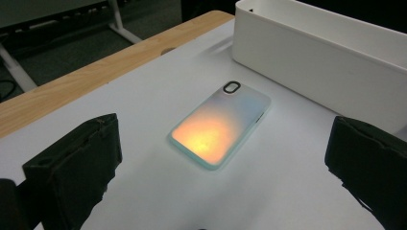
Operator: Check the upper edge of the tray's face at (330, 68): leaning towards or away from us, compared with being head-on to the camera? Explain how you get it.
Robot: Normal (right, down, forward): x=-0.67, y=0.58, z=-0.46
Result: Towards us.
